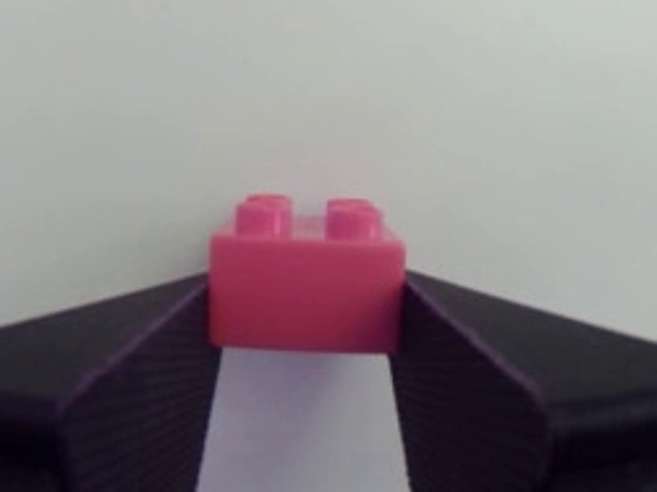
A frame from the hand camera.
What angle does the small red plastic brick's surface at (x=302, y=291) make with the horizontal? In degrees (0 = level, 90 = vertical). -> 2°.
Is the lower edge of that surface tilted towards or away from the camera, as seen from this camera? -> Away from the camera.
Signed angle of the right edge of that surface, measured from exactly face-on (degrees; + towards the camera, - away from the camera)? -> 3
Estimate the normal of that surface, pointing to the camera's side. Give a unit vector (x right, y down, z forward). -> (-0.01, 0.19, -0.98)
